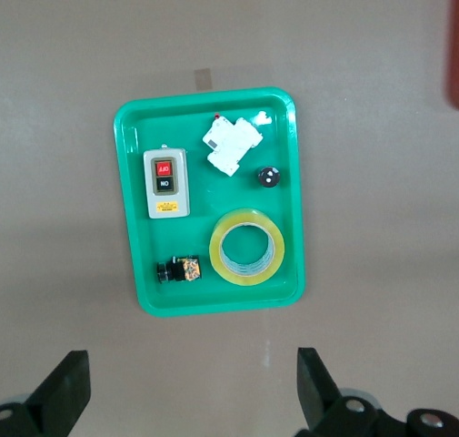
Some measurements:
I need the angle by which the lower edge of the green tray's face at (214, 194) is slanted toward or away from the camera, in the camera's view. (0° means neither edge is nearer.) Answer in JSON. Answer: {"direction": "away", "degrees": 7}
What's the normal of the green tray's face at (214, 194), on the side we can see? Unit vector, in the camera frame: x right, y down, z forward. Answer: (0.04, 0.18, -0.98)
